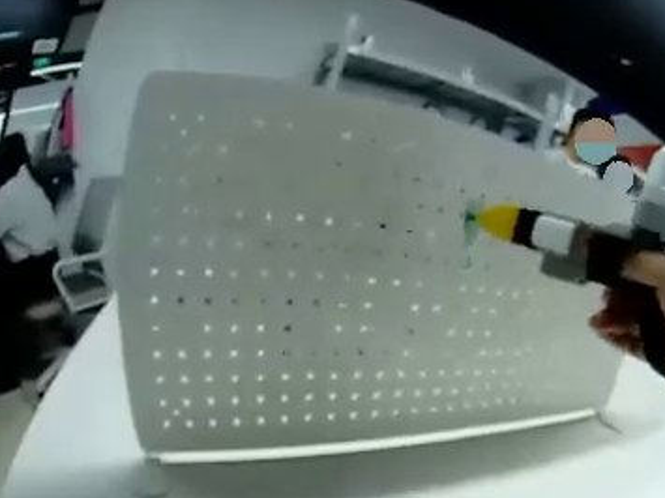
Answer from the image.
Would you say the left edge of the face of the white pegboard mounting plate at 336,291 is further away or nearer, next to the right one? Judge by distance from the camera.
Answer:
nearer
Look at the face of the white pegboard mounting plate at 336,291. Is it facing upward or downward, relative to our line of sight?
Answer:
down
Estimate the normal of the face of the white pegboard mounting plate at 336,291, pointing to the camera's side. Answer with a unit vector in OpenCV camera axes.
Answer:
x=0.21, y=0.21, z=-0.95
